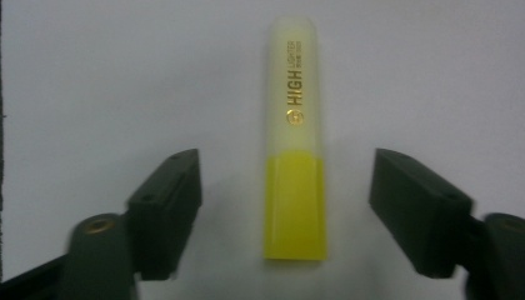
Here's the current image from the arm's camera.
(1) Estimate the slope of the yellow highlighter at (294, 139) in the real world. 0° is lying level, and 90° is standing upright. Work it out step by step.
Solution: Ends: lower (292, 259); upper (296, 16)
Axis, upper to lower (right, down, forward): x=-0.05, y=0.94, z=-0.34
Up: x=0.01, y=-0.37, z=-0.93
Result: 2°
